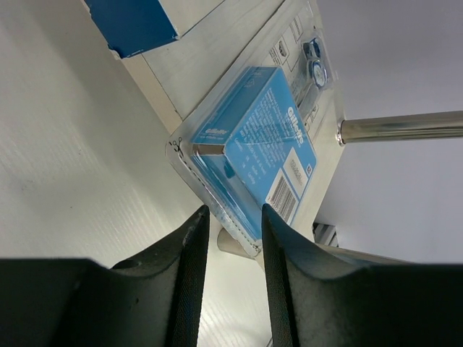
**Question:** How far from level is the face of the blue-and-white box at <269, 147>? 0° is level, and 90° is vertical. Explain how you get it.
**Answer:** Normal (right, down, forward): [0.77, 0.04, -0.64]
Up: [0.77, 0.05, -0.64]
Result: 1 deg.

